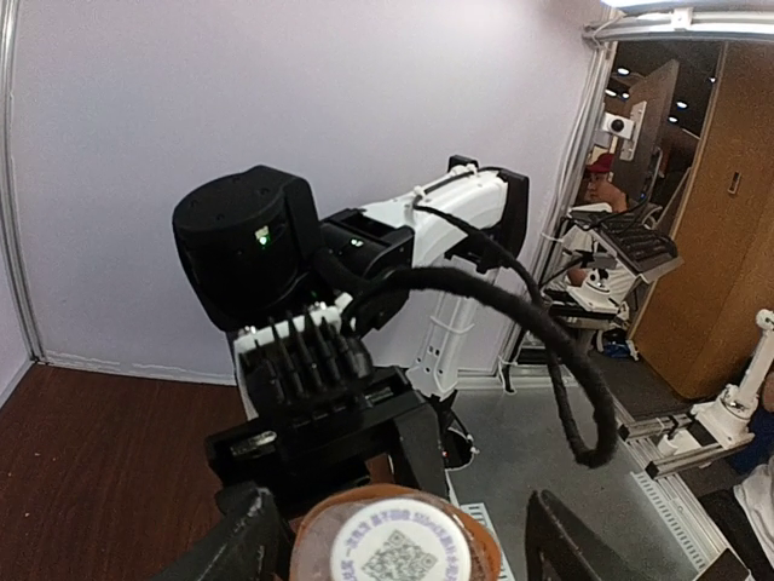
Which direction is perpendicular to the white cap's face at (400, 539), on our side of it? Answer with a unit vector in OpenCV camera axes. (0.10, -0.61, -0.79)
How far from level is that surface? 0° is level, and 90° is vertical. 26 degrees
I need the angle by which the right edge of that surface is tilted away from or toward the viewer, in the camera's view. 8 degrees away from the viewer
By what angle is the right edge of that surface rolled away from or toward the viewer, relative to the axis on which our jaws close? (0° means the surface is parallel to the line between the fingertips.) 7 degrees away from the viewer
